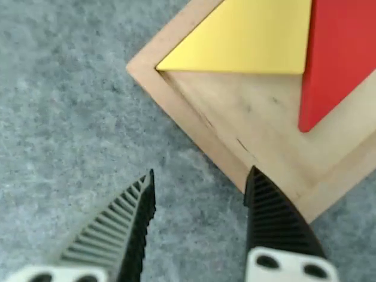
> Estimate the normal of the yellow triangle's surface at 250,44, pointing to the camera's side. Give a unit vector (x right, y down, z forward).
(0.03, 0.16, -0.99)
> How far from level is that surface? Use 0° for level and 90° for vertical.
1 degree
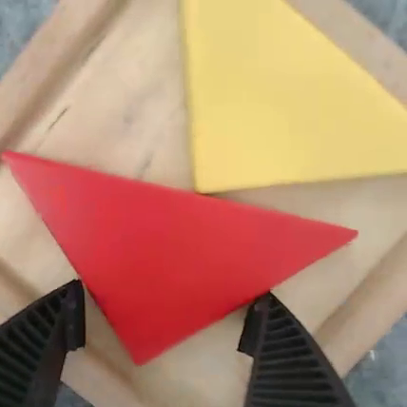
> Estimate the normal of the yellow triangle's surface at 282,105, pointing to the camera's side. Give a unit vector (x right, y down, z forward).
(0.15, 0.04, -0.99)
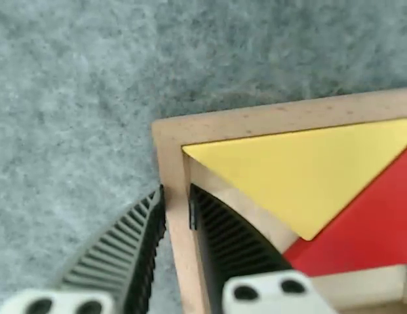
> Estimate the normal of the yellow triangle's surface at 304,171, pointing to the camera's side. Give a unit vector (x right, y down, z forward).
(0.06, 0.33, -0.94)
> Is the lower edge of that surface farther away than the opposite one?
yes
